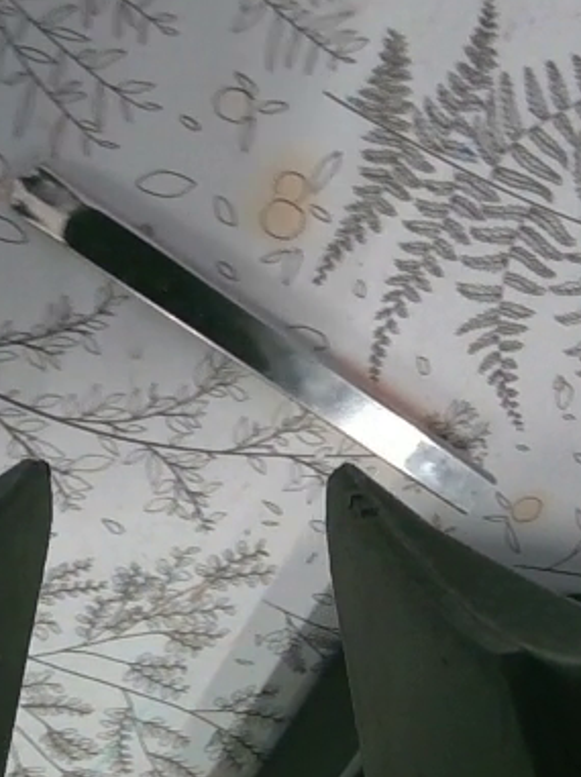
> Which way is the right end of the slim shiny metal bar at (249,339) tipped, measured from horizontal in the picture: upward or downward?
Downward.
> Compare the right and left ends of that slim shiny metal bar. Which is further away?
The right end.
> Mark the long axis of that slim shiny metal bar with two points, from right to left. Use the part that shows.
(480,500) and (20,180)
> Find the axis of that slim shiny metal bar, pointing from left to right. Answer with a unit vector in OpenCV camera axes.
(0.70, 0.47, 0.54)
